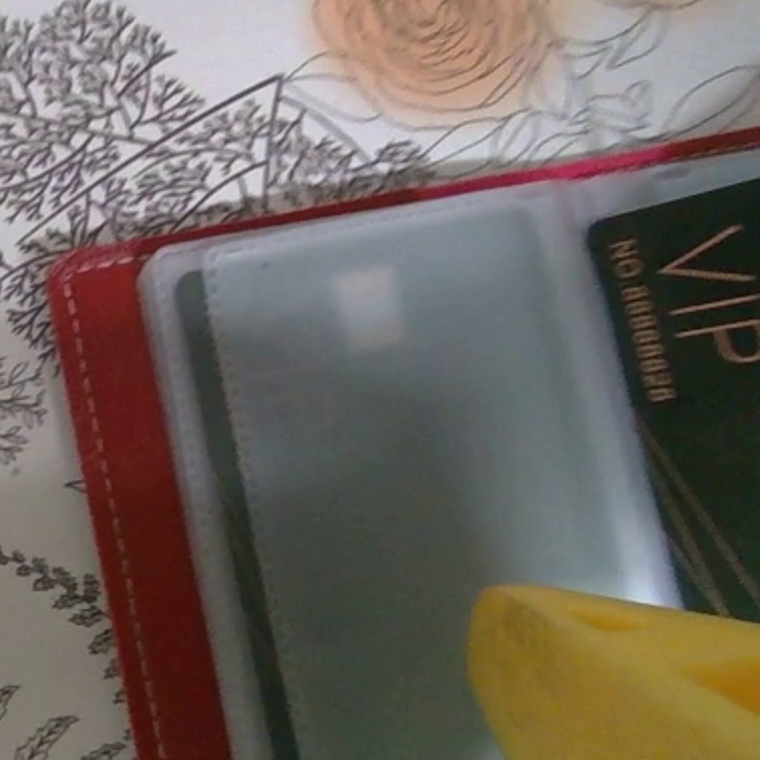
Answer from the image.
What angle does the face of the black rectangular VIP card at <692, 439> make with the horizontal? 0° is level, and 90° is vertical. 44°.
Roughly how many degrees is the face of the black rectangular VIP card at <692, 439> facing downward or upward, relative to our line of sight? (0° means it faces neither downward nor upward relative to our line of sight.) Downward by 12°.
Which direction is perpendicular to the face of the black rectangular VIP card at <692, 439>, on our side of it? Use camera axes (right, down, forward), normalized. (-0.40, 0.15, -0.90)
